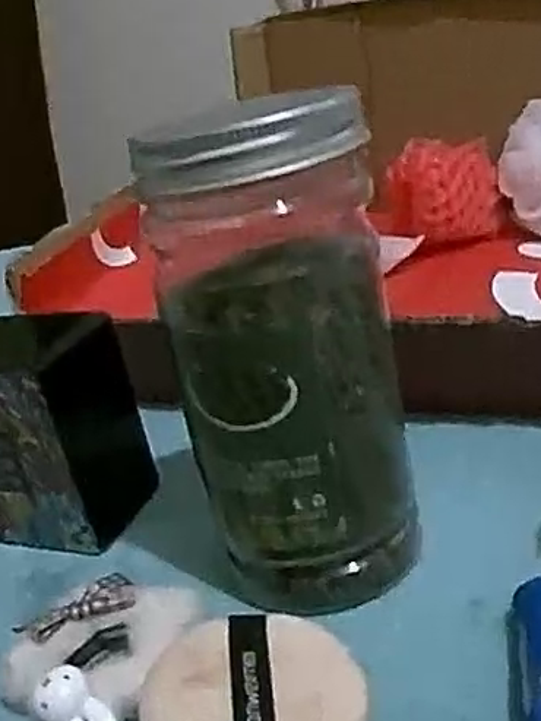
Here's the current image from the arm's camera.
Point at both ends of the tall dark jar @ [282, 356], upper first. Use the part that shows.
[240, 101] and [341, 609]
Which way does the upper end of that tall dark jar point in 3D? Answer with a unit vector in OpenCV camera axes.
x=-0.20, y=-0.91, z=-0.35
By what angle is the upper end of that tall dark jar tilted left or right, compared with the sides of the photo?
11° left
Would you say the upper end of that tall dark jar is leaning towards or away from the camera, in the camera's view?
towards
